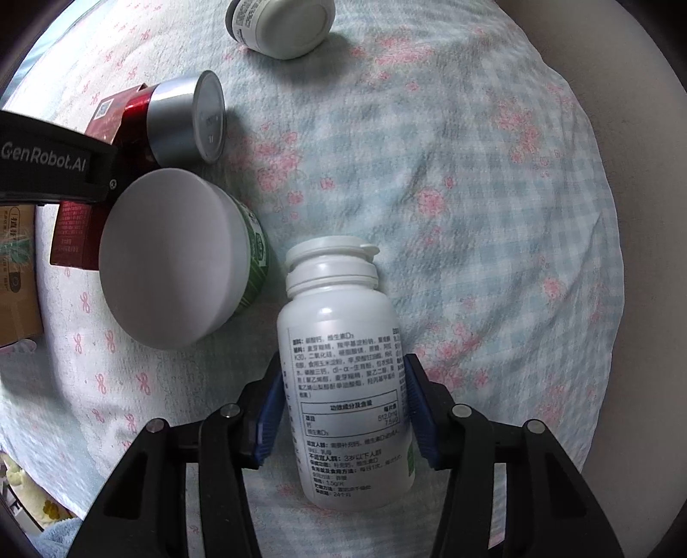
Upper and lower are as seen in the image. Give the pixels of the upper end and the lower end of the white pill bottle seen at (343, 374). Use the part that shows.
(329, 235) and (359, 510)

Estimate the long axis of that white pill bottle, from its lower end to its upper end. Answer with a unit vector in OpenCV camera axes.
x=-0.10, y=-0.96, z=0.27

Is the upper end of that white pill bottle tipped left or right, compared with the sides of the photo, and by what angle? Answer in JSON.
{"direction": "left", "degrees": 6}

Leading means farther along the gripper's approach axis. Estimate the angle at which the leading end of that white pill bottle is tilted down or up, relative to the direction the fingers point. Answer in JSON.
{"direction": "up", "degrees": 63}

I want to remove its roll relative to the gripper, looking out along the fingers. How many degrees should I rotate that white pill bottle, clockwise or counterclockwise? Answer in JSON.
{"turn": "clockwise", "degrees": 7}

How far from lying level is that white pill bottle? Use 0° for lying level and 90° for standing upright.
18°

